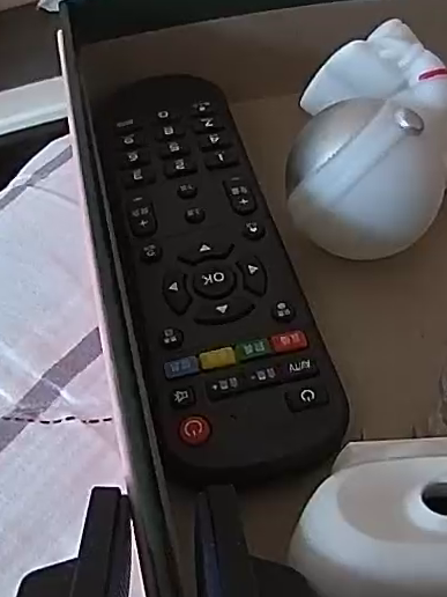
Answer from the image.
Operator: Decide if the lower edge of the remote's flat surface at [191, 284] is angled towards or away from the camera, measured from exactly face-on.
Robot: Towards.
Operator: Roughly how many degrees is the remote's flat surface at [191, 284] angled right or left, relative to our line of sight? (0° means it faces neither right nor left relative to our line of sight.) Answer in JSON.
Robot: {"direction": "left", "degrees": 5}
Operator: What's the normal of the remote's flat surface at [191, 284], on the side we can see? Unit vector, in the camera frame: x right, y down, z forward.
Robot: x=-0.03, y=-0.61, z=-0.79
